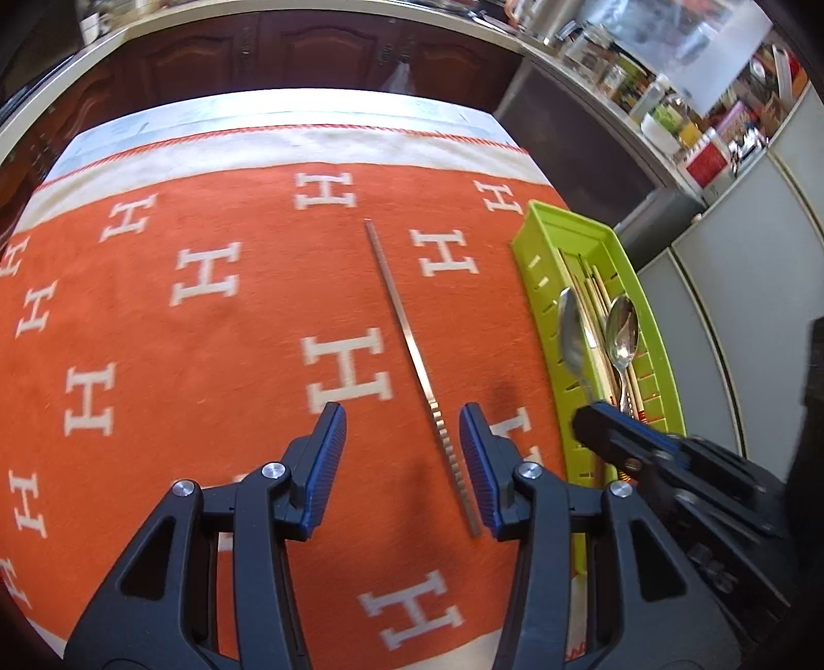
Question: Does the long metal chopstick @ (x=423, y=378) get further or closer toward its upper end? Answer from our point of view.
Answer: further

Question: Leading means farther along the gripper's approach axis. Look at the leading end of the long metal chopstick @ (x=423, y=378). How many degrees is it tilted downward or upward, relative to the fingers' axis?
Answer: 52° upward

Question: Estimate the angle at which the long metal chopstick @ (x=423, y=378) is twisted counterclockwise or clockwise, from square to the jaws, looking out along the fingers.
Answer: 22° counterclockwise

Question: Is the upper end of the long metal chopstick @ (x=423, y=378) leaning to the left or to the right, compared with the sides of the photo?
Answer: to the left

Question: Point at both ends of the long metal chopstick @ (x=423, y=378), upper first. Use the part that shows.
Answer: (x=367, y=219) and (x=478, y=536)

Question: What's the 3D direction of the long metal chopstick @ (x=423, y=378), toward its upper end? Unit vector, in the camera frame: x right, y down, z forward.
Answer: x=-0.32, y=-0.89, z=0.32

